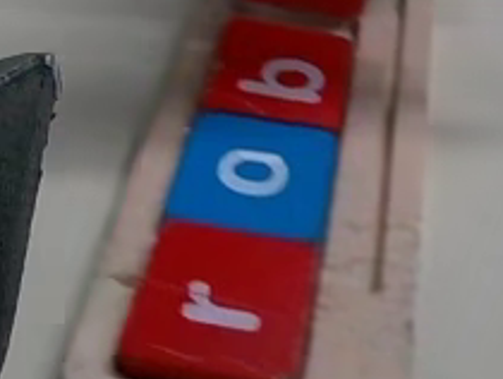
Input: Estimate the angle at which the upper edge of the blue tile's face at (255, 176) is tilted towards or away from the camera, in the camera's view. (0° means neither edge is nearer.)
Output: 42° away from the camera.
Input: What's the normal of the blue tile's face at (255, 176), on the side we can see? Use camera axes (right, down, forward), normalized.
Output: [0.06, -0.66, -0.75]
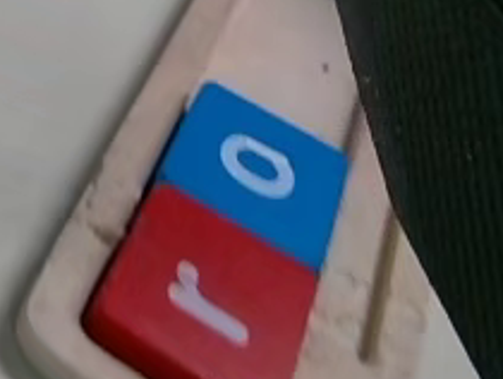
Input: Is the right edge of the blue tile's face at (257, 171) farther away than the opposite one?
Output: Yes.
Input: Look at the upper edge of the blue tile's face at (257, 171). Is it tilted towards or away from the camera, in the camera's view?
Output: Away from the camera.
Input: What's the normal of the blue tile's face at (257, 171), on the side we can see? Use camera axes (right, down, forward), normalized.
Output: [0.43, -0.57, -0.70]
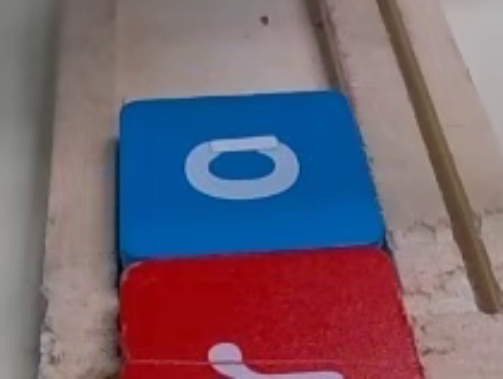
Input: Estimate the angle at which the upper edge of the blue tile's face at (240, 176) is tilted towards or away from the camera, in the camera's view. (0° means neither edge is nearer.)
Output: 51° away from the camera.
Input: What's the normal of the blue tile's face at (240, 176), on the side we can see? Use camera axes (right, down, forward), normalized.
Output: [0.06, -0.77, -0.64]
